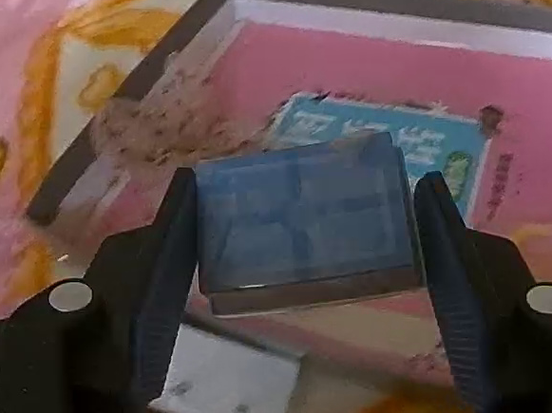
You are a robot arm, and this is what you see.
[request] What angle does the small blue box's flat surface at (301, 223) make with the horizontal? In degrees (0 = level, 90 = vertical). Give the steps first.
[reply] Normal (right, down, forward): x=-0.22, y=-0.25, z=-0.94
Up: x=-0.20, y=-0.57, z=-0.80
Result: 20°
